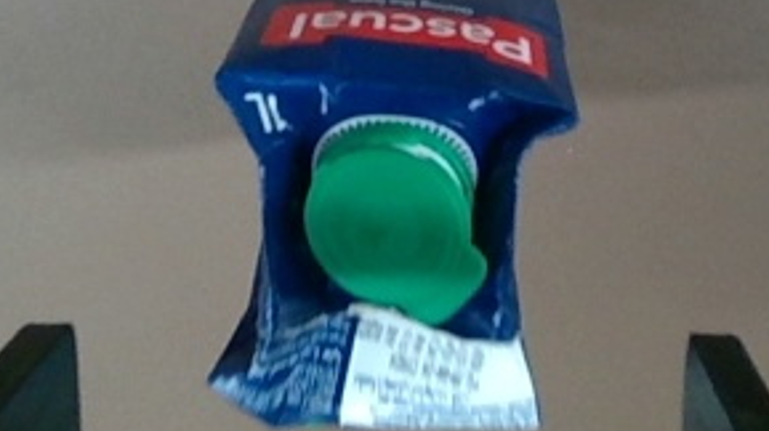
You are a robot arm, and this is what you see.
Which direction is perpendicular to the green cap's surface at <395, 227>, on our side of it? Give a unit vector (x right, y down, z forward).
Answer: (-0.14, 0.40, -0.91)
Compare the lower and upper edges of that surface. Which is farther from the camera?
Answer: Lower.
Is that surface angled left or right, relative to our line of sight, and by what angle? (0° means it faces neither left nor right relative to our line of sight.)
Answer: 8 degrees left.
